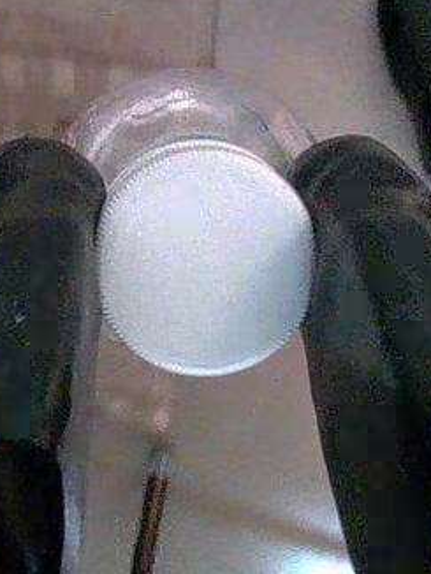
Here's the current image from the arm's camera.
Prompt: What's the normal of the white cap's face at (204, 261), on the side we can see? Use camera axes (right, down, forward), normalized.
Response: [0.07, 0.31, -0.95]

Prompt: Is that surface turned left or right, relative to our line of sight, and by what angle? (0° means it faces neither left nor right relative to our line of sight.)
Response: 4 deg right

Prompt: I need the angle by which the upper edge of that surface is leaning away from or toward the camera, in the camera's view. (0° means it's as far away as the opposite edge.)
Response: 16 deg toward

